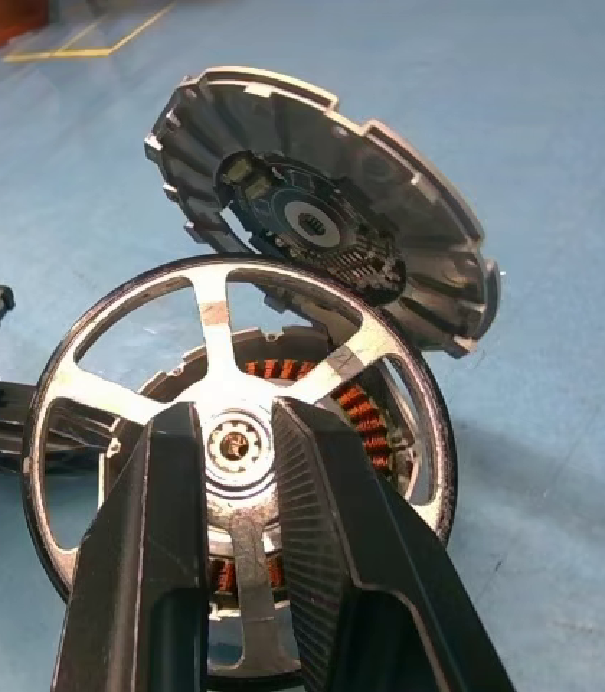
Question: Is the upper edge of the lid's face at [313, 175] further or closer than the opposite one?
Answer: closer

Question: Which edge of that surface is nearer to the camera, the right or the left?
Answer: the right edge

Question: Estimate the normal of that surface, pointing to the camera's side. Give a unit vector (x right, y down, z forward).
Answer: [-0.56, 0.76, -0.33]

